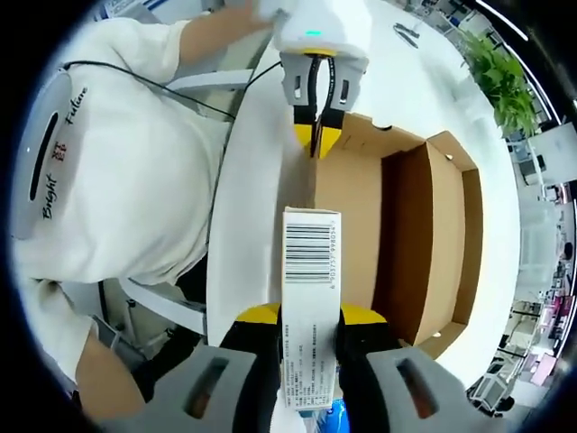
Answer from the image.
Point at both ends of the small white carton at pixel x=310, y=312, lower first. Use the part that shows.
x=308, y=413 and x=311, y=208

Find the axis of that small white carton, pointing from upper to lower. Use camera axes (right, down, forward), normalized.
[-0.03, 0.98, -0.20]

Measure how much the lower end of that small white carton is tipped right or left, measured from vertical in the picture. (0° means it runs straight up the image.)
left by 1°

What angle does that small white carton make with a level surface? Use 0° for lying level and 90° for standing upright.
5°

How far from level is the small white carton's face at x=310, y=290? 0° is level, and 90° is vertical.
6°

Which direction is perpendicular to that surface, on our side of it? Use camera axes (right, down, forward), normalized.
[0.04, -0.20, -0.98]

